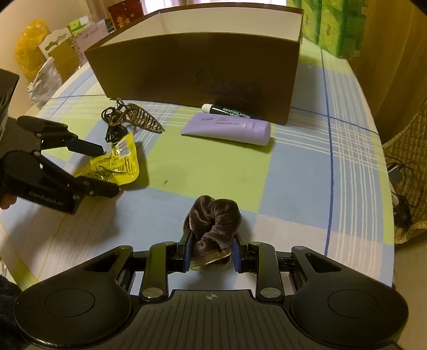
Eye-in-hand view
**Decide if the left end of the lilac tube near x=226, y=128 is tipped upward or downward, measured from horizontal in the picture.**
upward

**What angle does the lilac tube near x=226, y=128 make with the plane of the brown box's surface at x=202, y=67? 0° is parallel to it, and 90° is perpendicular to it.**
5°

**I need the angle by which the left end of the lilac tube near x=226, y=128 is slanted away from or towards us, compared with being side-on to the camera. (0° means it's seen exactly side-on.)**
30° away from us

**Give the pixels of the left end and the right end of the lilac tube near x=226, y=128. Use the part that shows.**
x=182, y=122 and x=270, y=136

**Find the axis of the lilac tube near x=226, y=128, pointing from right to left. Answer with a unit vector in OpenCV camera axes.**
(-0.84, -0.25, 0.48)

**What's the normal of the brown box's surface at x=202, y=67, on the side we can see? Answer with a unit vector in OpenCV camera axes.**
(-0.38, 0.81, -0.45)

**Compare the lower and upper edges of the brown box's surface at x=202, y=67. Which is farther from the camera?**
the lower edge

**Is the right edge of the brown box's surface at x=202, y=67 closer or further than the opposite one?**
closer

